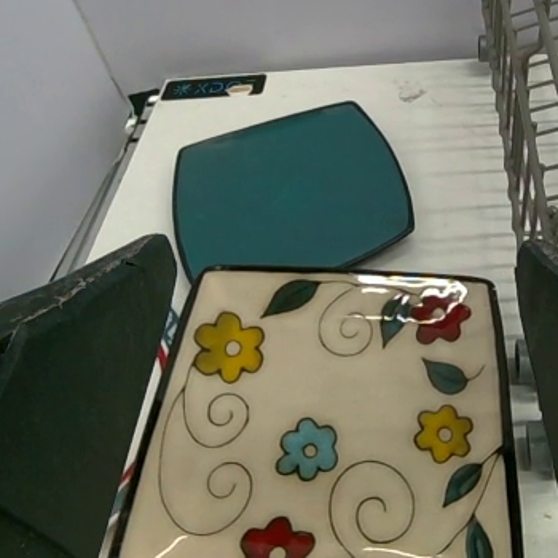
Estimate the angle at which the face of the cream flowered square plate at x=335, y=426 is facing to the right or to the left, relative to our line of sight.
6° to the left
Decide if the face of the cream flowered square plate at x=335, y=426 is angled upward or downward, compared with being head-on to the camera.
upward
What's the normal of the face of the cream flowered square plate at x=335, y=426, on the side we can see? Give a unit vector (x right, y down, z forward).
x=-0.16, y=-0.55, z=-0.82
